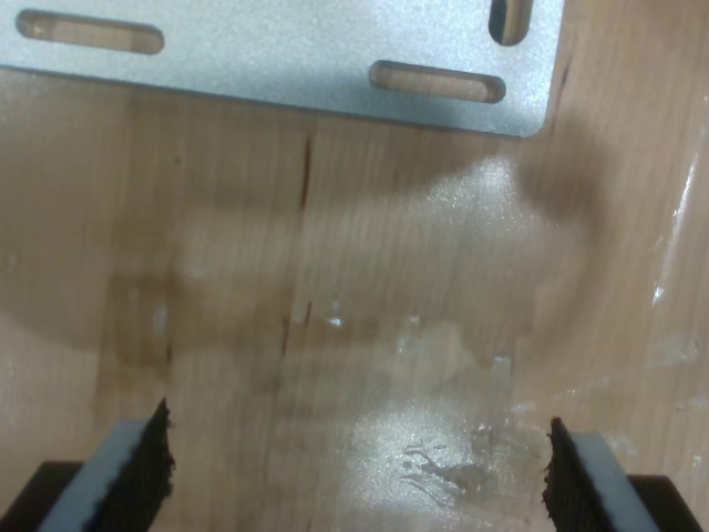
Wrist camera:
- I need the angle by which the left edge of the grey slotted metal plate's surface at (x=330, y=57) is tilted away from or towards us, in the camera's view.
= 1° towards
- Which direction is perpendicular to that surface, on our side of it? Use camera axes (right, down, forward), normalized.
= [0.04, 0.20, -0.98]
